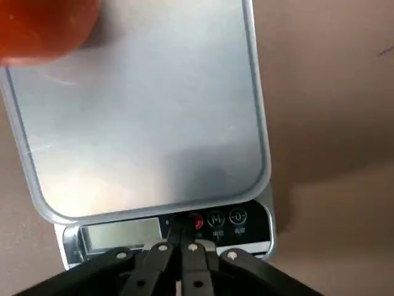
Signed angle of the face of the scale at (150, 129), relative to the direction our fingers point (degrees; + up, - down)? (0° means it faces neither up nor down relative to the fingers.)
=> -1
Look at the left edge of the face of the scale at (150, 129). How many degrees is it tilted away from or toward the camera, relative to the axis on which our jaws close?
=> 0 degrees
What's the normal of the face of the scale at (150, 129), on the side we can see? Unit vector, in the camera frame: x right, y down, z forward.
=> x=-0.03, y=0.13, z=-0.99
